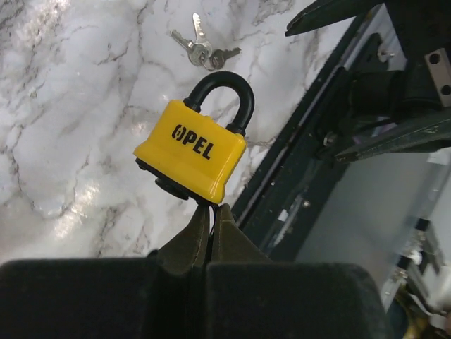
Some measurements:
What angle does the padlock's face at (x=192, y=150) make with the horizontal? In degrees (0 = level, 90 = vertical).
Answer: 43°
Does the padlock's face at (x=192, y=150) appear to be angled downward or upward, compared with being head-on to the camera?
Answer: up
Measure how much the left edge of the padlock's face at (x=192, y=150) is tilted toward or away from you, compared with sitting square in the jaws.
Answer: away by 2°
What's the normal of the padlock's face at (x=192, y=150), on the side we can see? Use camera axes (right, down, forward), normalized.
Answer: x=-0.05, y=-0.16, z=-0.99
